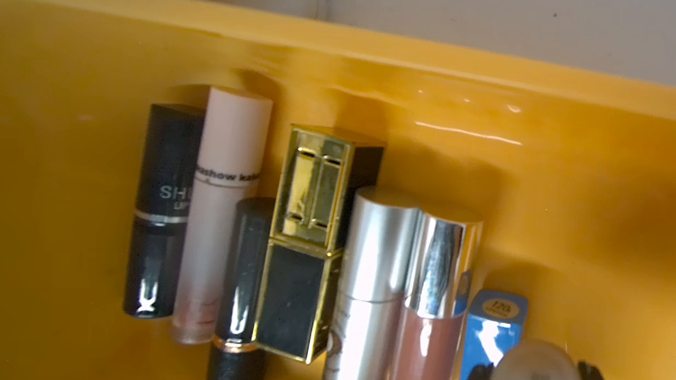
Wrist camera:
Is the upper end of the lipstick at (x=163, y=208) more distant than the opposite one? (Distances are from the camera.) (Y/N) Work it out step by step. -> Ends: upper (x=178, y=104); lower (x=146, y=319)
Axis, lower to upper (right, down, forward): (0.18, -0.95, -0.26)
Result: N
